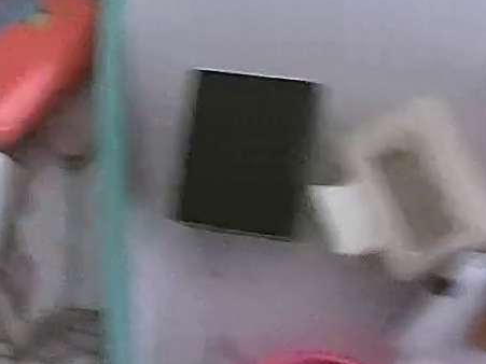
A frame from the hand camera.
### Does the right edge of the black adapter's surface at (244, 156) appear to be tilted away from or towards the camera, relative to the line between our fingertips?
towards

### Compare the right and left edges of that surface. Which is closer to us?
right

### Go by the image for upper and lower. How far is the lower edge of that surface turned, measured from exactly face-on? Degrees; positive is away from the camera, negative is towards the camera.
-9

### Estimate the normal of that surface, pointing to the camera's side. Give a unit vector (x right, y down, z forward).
x=-0.16, y=-0.12, z=-0.98

